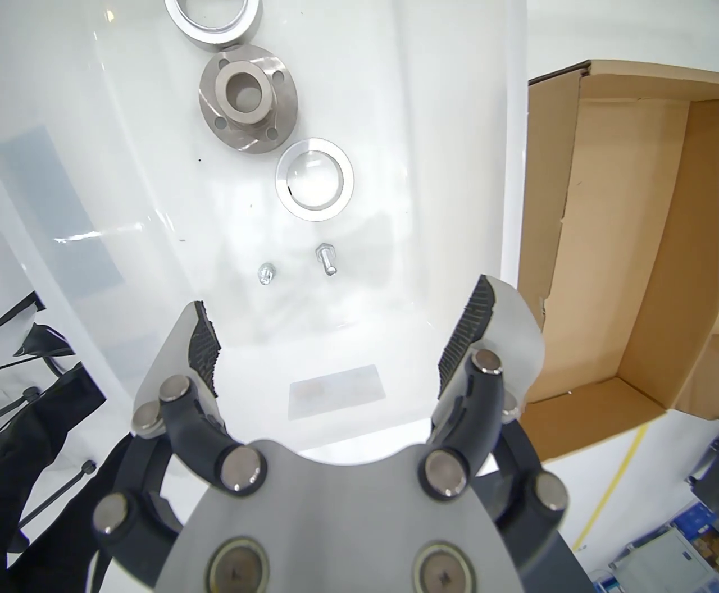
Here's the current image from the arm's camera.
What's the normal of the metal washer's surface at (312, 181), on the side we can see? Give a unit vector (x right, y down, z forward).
[0.20, 0.43, -0.88]
